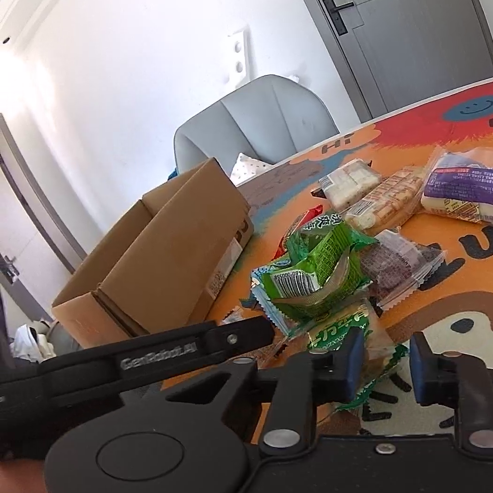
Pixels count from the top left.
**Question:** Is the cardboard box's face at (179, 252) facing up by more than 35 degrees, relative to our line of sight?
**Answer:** no

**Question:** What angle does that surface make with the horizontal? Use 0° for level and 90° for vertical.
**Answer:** 84 degrees

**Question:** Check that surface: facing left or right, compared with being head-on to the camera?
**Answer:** right

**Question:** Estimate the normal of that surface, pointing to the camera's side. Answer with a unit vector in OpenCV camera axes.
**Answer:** [0.67, -0.29, -0.68]

